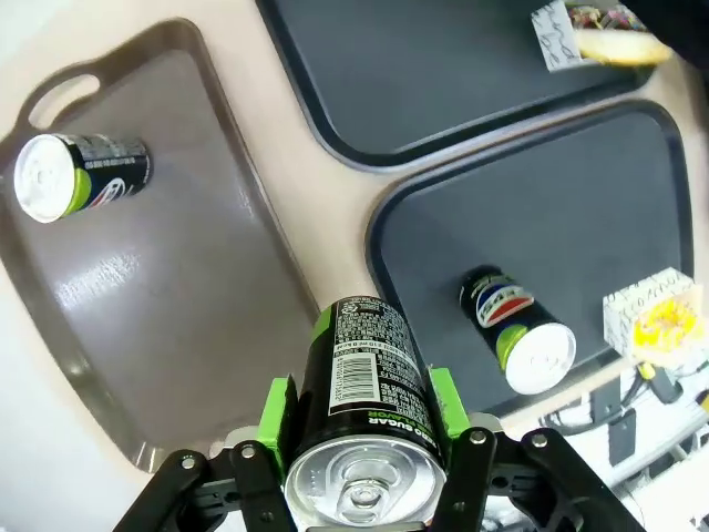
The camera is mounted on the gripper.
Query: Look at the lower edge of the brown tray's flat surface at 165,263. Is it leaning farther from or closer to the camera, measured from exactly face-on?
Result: farther from the camera
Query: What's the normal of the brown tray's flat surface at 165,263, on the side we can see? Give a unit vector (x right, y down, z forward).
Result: x=0.04, y=0.32, z=-0.95
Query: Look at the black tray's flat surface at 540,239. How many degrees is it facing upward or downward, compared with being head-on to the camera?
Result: 18° downward
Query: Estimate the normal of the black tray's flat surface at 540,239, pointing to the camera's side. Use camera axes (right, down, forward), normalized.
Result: x=0.04, y=0.33, z=-0.94
